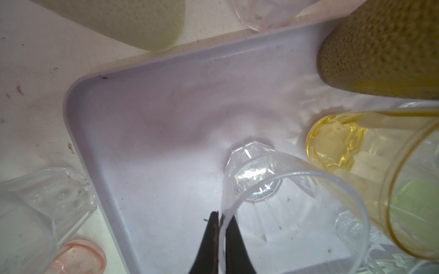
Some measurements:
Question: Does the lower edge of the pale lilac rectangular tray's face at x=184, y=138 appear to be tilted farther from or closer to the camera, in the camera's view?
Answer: Farther from the camera

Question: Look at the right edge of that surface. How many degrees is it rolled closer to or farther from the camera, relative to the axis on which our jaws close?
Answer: 3° farther from the camera

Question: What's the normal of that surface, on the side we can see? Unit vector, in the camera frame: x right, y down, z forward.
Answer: (0.06, 0.22, -0.97)

